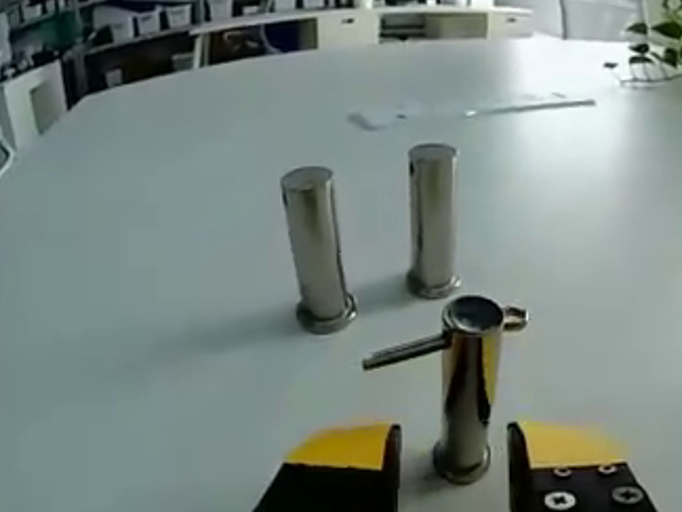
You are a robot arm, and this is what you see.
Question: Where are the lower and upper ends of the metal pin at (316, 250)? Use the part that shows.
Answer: (329, 333) and (305, 167)

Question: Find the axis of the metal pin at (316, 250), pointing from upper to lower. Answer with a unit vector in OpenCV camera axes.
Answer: (0.10, 0.83, 0.55)

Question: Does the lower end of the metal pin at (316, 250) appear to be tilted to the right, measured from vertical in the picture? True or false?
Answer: true

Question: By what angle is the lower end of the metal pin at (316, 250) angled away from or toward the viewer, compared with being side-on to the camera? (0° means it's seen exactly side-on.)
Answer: away from the viewer by 34°

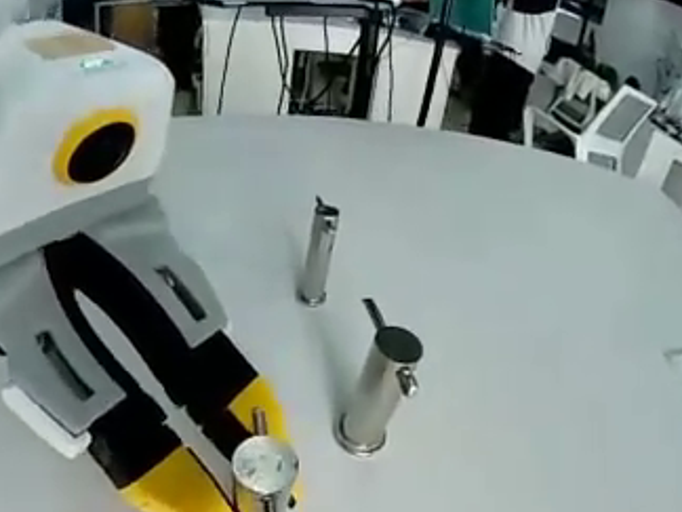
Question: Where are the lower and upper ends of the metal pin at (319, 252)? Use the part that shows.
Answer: (308, 305) and (329, 200)

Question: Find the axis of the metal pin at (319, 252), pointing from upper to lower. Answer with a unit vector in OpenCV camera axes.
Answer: (-0.20, 0.80, 0.57)

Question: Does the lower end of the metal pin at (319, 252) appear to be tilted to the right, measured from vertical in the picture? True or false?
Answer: false

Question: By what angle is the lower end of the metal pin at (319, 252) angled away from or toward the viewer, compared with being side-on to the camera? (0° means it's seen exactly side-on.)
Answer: away from the viewer by 36°

